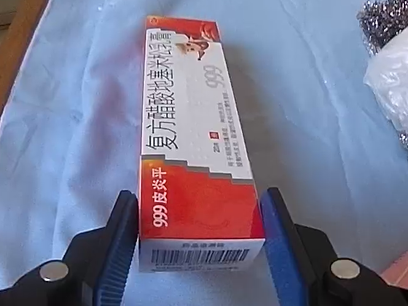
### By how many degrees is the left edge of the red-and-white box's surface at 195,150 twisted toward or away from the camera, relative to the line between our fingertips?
9° toward

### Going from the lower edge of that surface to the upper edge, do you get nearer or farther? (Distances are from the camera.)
farther

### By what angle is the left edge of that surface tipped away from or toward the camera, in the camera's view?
11° toward

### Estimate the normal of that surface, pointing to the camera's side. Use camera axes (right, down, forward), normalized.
x=0.17, y=-0.64, z=-0.75

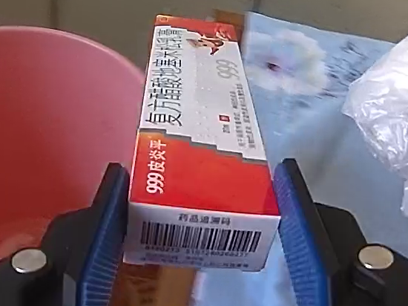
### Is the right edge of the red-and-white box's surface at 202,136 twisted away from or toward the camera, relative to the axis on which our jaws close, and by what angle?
8° away

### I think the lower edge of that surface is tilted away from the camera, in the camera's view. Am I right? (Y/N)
N

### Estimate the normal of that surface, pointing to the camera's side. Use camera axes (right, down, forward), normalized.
x=0.16, y=-0.78, z=-0.61

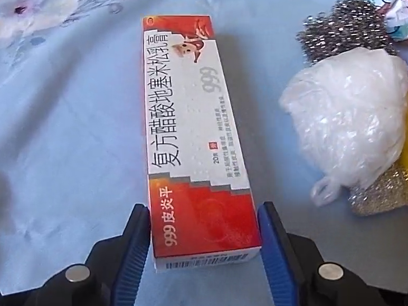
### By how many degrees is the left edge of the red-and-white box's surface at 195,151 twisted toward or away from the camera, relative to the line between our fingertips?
5° toward

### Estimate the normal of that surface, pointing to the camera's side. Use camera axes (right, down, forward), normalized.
x=0.10, y=-0.52, z=-0.85

